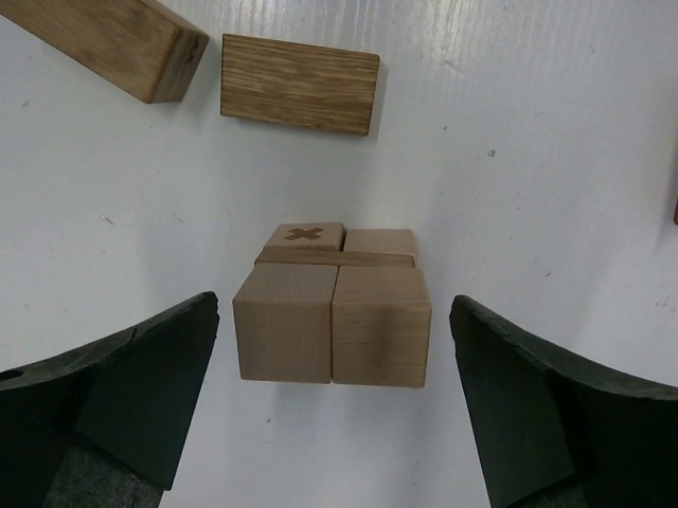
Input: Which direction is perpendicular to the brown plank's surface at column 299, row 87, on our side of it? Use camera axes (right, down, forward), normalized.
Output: [-0.07, 0.36, -0.93]
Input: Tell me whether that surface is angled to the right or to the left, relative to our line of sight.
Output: Left.
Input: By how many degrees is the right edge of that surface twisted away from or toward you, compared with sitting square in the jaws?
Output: Toward by 2 degrees.
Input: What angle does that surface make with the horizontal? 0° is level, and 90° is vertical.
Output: 0 degrees.
